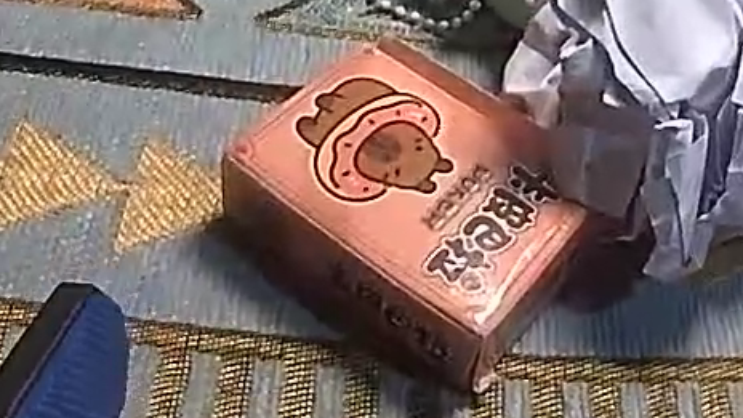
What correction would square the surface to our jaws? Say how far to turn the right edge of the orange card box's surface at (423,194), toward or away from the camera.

turn it toward the camera by 8°

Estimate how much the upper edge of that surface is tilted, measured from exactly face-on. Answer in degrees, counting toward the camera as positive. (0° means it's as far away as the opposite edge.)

-38

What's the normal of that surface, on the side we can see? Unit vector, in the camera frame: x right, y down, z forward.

[0.11, -0.60, -0.79]

